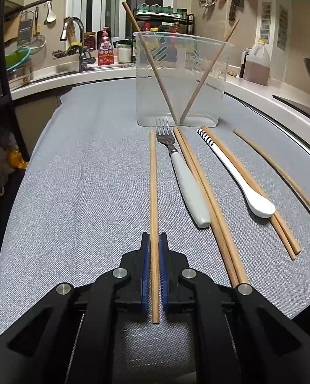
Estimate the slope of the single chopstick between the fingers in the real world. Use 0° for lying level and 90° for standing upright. 2°
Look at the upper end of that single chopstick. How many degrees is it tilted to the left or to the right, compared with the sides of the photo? To the left by 1°
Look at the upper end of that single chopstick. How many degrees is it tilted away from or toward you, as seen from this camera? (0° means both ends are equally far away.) Away from me by 51°
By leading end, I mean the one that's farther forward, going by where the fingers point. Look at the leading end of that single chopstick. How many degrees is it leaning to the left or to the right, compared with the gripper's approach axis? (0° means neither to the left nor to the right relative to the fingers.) To the left by 1°
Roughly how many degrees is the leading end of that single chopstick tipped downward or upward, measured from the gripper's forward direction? Upward by 27°
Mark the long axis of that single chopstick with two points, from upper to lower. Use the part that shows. (152, 129) and (155, 323)
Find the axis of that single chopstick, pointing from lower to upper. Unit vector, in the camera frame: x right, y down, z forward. [-0.01, -0.67, 0.74]
